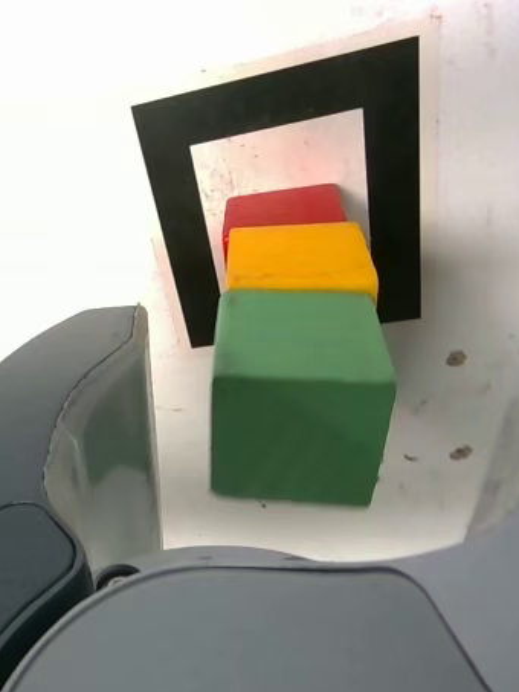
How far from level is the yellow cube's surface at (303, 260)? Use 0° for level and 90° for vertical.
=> 88°.
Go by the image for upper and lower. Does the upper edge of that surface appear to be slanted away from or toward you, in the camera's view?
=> Away.
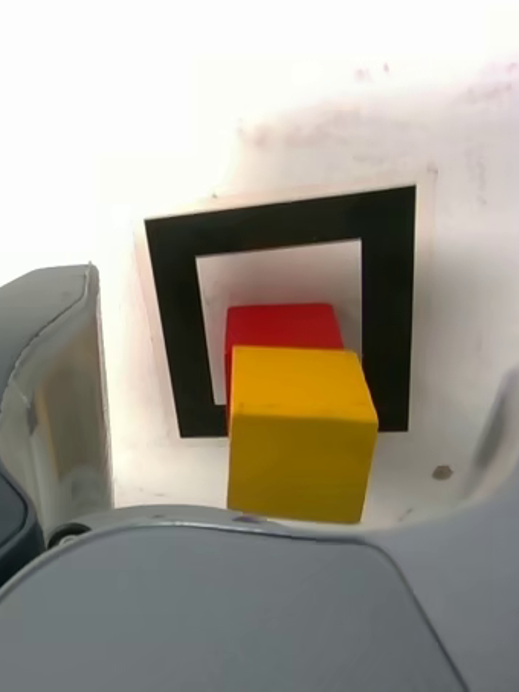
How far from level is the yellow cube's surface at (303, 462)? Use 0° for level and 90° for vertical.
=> 0°.
